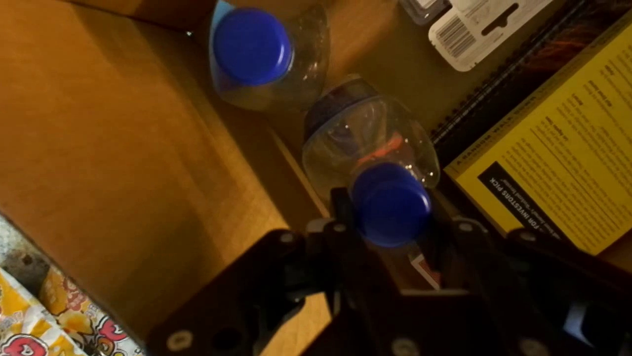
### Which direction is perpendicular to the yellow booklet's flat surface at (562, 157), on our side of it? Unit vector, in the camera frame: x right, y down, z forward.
(-0.03, 0.26, -0.97)

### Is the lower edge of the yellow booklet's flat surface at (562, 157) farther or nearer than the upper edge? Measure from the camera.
farther

